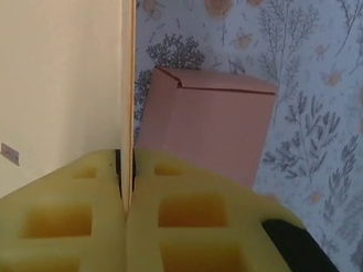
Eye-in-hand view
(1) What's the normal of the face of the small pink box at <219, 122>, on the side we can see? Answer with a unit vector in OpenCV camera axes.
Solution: x=0.49, y=0.41, z=-0.77
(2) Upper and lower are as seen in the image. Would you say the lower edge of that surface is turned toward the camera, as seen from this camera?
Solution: No
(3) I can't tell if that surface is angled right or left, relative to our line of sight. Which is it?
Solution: Right
